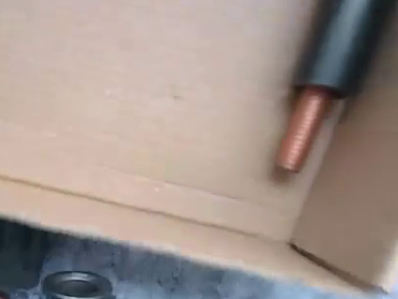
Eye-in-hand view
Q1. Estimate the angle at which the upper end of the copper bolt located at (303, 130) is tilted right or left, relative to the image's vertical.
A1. 21° right

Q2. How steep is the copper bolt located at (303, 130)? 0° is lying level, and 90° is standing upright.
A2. 3°

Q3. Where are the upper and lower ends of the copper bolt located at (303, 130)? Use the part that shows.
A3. (319, 87) and (287, 170)

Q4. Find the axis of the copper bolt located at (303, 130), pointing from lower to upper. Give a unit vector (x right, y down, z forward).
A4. x=0.29, y=-0.95, z=-0.08

